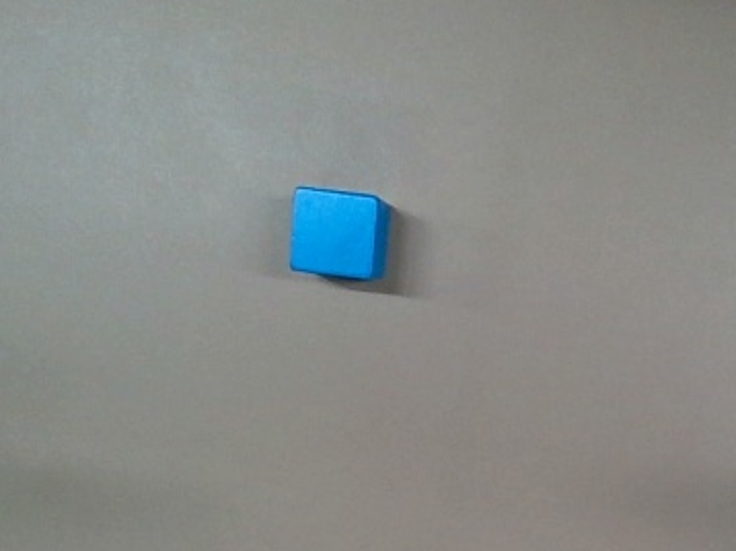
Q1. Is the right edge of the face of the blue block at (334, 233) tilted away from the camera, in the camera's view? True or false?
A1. false

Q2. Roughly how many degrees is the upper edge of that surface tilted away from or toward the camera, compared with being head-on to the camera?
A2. away by 3 deg

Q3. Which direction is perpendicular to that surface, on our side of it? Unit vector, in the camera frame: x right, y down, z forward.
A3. [-0.15, 0.00, -0.99]

